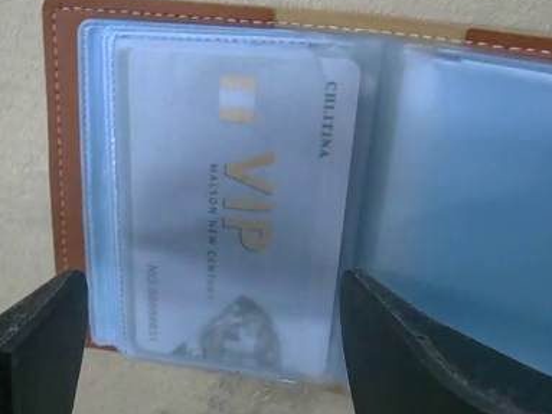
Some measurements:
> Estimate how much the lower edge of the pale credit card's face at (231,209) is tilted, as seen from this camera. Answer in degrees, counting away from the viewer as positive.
21
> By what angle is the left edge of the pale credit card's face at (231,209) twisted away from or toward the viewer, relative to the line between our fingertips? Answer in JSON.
{"direction": "away", "degrees": 15}
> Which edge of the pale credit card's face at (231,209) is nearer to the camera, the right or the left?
the right edge
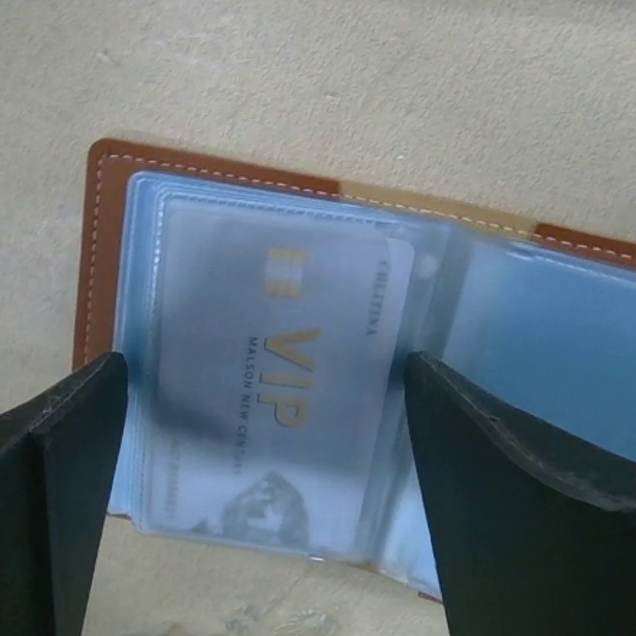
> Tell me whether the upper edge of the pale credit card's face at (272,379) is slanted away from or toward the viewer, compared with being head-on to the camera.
toward
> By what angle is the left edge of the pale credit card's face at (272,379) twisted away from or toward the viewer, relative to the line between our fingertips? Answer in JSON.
{"direction": "away", "degrees": 5}
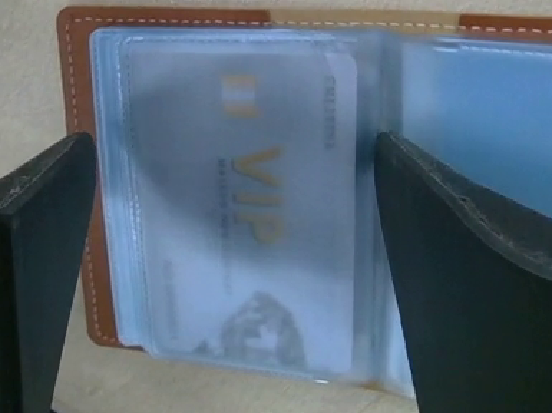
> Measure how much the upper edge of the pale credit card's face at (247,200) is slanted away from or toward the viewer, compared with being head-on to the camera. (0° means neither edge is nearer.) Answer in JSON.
{"direction": "toward", "degrees": 25}
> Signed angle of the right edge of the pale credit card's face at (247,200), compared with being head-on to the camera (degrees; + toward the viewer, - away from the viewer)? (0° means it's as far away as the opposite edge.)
16
